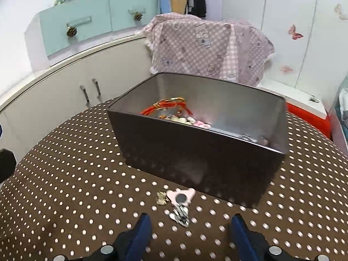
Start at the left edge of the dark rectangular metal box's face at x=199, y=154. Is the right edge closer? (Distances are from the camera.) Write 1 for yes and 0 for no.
1
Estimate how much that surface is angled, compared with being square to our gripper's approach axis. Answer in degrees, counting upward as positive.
-37
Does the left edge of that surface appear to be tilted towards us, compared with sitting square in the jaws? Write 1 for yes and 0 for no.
0
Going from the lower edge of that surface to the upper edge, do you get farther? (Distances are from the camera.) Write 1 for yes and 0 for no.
0
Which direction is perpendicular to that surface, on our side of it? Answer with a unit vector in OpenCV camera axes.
(-0.44, 0.56, -0.70)
